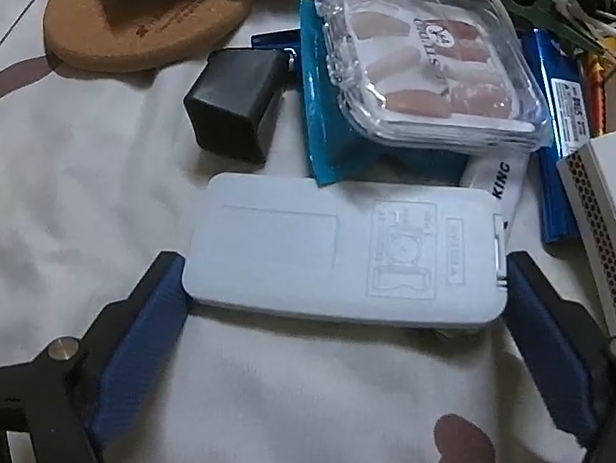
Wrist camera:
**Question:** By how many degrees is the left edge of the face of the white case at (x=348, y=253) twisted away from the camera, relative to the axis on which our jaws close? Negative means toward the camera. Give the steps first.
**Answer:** Normal (right, down, forward): [-0.11, -0.39, -0.91]
Line between the fingertips: [1.00, 0.01, -0.06]
Result: 3

